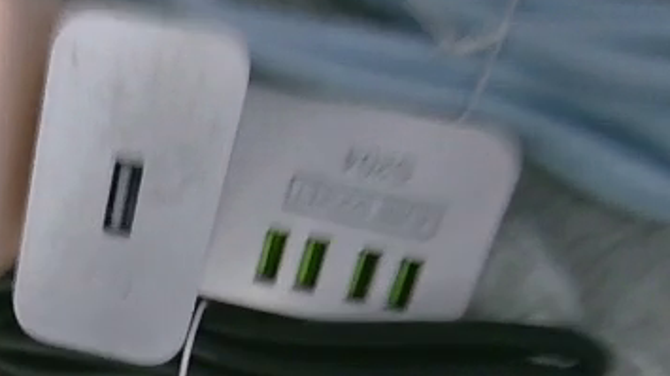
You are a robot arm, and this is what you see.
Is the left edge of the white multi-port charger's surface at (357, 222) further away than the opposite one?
No.
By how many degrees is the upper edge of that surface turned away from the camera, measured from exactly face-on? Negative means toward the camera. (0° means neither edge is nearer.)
-6
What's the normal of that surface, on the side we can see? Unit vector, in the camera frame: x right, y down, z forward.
x=0.17, y=0.07, z=-0.98
